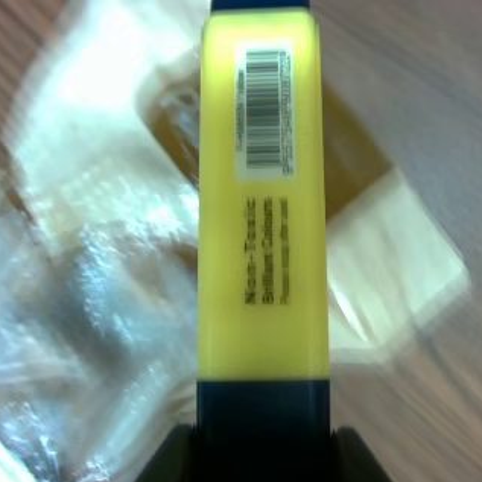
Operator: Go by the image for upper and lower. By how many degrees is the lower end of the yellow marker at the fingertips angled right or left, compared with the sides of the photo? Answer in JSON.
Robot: {"direction": "left", "degrees": 1}
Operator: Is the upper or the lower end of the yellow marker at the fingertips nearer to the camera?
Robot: lower
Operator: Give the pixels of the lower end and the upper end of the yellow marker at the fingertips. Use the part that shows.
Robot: <261, 380> and <269, 9>
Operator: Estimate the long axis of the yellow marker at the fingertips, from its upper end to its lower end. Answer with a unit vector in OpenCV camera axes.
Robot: [-0.03, 0.97, -0.25]
